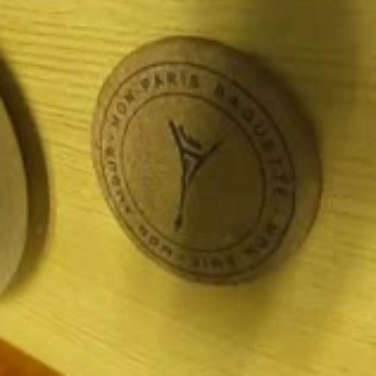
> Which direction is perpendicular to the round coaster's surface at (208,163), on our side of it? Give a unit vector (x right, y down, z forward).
(-0.60, 0.44, -0.67)
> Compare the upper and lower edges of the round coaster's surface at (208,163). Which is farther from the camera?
The lower edge.
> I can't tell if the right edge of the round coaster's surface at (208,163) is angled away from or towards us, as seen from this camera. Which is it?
Towards us.
